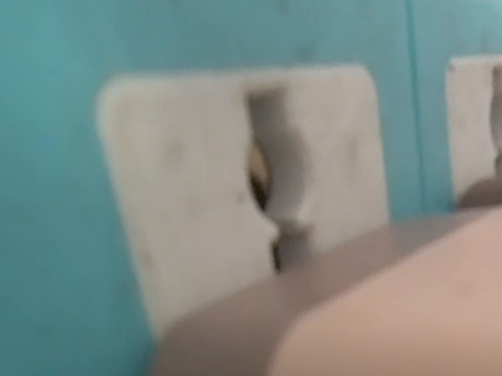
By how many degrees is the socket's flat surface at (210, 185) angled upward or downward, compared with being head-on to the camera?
Up by 8°
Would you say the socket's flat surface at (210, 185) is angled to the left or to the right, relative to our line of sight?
Right
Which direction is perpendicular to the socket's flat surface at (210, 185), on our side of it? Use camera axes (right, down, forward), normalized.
(0.69, -0.10, -0.72)
